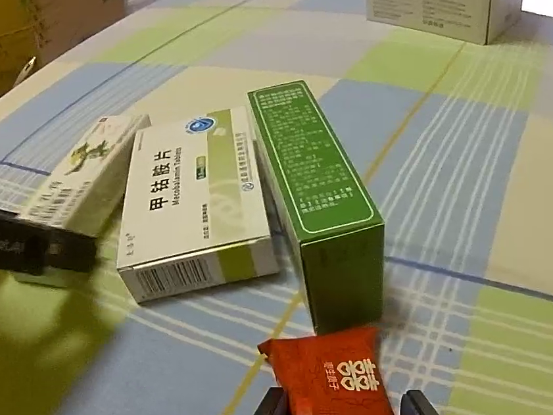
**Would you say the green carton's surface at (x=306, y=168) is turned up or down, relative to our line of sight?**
up

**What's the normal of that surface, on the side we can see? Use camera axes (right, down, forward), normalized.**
[-0.17, -0.74, -0.65]

